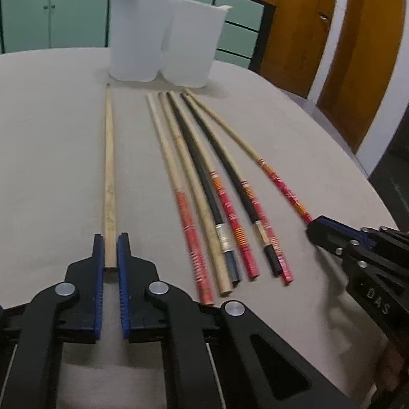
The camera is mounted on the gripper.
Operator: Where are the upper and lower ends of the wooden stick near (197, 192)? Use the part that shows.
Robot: (158, 93) and (226, 294)
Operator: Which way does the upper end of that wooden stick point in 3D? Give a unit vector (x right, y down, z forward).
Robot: x=-0.27, y=-0.77, z=0.58
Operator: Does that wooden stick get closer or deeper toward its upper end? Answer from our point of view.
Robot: Deeper.
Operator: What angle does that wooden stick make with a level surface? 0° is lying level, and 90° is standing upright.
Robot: 0°.
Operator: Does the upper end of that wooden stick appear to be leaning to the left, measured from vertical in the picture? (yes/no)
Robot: Yes.
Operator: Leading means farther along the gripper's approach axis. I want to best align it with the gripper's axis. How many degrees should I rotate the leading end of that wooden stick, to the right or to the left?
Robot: Turn it 1° right.
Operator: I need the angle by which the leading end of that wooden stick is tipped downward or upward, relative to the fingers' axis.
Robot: 29° up.
